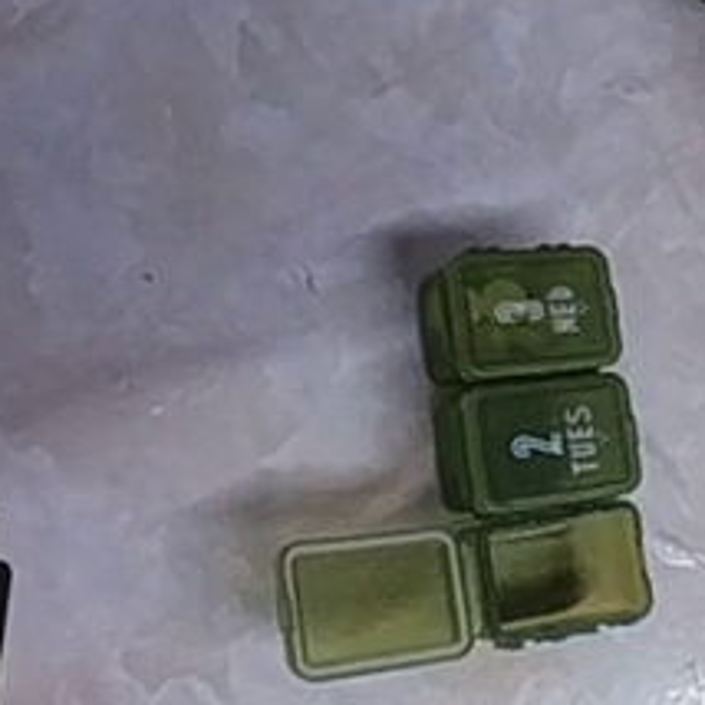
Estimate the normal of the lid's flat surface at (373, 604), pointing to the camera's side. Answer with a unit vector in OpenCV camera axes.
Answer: [0.37, -0.17, -0.91]
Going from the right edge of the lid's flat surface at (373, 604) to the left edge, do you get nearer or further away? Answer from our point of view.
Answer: Nearer
